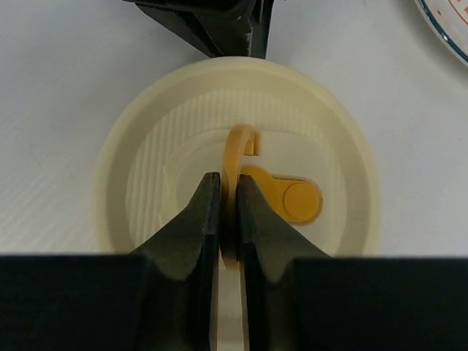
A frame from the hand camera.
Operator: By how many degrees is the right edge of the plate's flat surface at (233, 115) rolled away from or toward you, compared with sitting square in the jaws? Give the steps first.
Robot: Normal (right, down, forward): x=0.12, y=-0.01, z=-0.99
Line between the fingertips: x=1.00, y=-0.01, z=0.00
Result: Away by 7 degrees.
